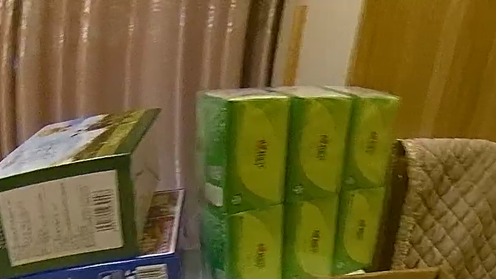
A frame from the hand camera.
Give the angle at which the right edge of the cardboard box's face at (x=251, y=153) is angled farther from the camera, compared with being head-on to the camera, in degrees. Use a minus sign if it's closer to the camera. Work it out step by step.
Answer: Normal (right, down, forward): (0.38, 0.19, -0.91)
Result: 23
